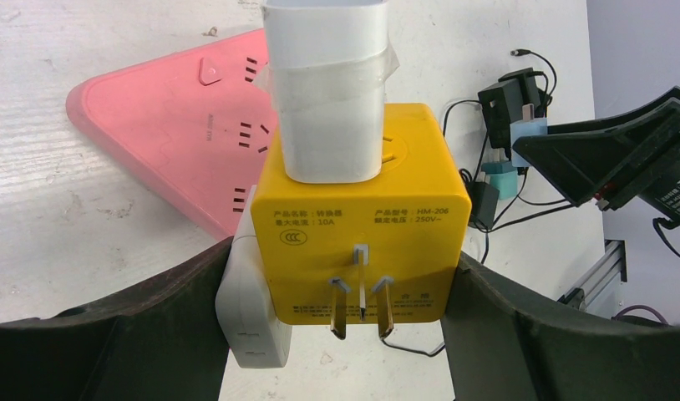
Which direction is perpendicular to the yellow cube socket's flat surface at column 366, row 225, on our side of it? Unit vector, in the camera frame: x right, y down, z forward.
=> [0.00, 0.58, -0.82]
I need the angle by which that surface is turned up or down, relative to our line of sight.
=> 39° down
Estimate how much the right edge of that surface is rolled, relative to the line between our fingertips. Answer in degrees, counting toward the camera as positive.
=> -2
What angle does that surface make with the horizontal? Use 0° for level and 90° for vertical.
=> 47°
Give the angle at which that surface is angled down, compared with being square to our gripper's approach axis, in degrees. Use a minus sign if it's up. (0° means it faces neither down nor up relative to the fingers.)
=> -15
